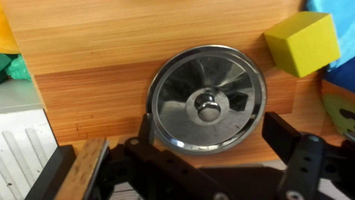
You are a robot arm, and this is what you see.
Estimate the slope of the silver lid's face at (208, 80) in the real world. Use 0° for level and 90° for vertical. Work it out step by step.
Normal (right, down, forward): [0.07, 0.39, -0.92]
Up: [0.05, 0.38, -0.92]
Result: 1 deg
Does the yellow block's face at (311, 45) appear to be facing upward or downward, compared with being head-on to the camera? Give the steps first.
Normal (right, down, forward): [0.06, 0.38, -0.92]
Result: down
